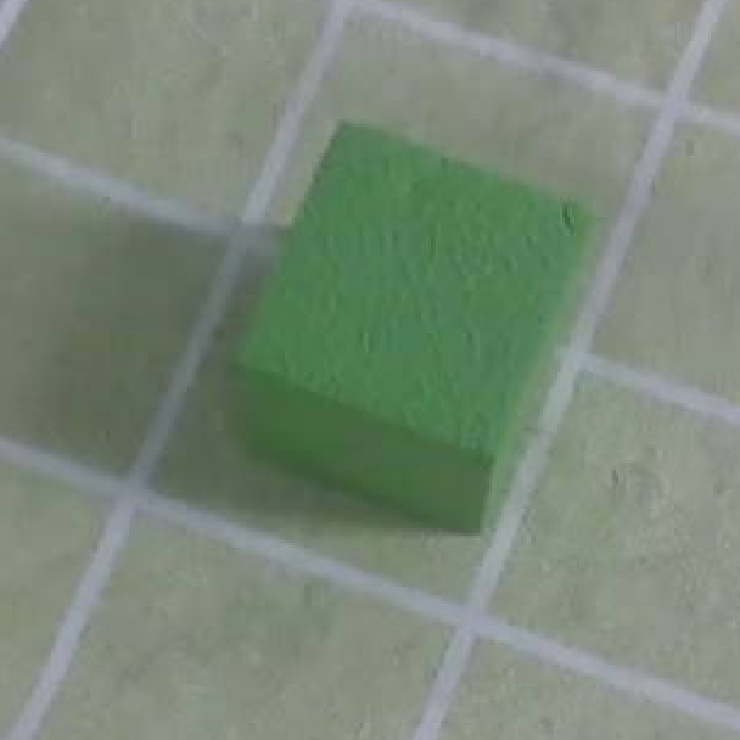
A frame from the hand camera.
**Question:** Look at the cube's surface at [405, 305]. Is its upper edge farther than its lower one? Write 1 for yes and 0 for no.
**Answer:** 1

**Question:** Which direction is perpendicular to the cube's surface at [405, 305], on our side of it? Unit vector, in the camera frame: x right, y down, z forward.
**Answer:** (0.01, -0.35, -0.94)

